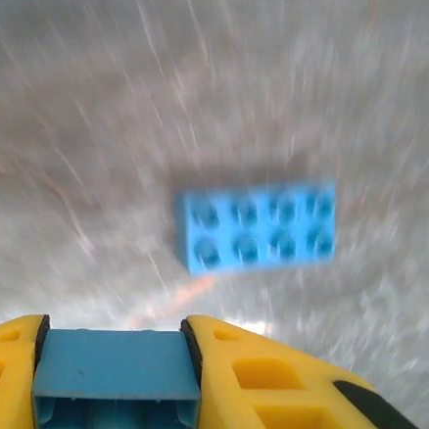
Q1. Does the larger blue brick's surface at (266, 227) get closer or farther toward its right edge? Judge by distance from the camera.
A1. farther

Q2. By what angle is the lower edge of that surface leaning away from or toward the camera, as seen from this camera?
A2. 12 degrees away

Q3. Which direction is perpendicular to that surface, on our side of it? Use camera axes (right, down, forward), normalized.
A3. (0.35, 0.15, -0.92)

